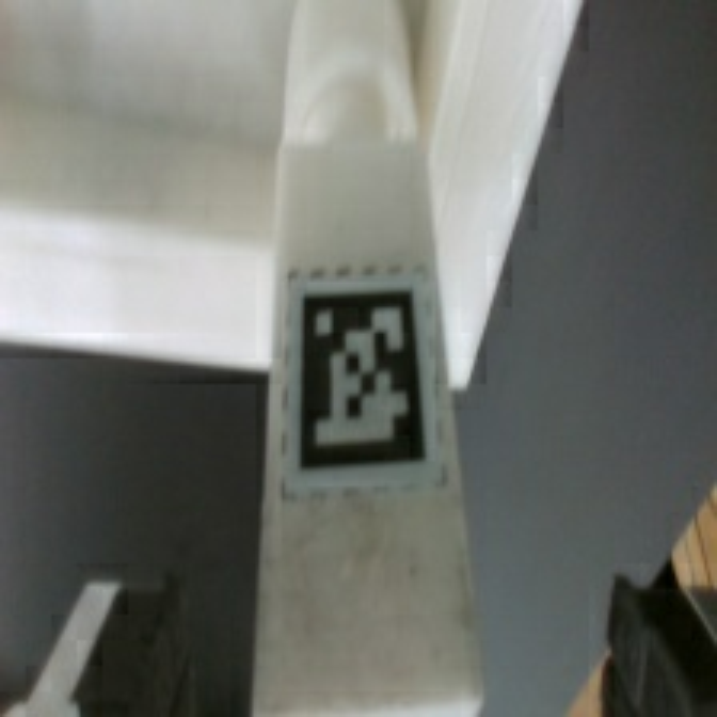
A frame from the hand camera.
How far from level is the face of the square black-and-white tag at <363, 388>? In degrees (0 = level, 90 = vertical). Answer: 83°.
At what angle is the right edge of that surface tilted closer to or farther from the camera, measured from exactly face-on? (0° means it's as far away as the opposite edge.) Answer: Farther from the camera by 2°.
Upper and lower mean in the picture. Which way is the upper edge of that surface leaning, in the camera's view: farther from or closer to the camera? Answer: Farther from the camera.
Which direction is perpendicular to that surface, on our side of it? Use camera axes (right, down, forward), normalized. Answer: x=0.02, y=-0.57, z=-0.82
